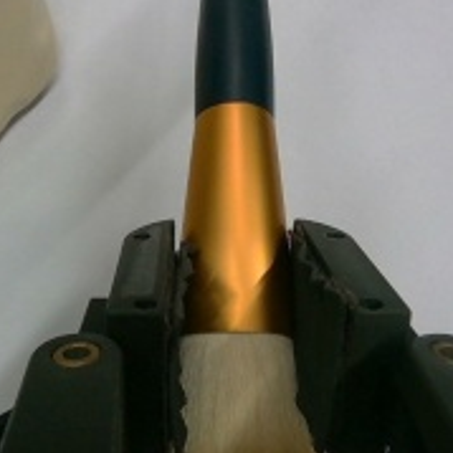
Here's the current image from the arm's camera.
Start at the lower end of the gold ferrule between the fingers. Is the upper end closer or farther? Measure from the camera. farther
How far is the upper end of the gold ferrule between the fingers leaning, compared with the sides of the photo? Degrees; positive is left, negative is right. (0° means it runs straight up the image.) 3
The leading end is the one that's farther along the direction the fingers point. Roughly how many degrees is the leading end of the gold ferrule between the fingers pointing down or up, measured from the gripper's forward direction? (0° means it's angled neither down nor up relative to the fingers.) up by 50°
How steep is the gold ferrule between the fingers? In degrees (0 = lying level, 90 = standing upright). 5°
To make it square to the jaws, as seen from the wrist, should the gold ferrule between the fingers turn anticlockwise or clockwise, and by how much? turn it clockwise by 1°
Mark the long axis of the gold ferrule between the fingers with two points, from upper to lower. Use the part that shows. (229, 104) and (242, 334)
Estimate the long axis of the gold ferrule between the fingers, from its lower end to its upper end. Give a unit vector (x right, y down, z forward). [-0.04, -0.90, 0.42]
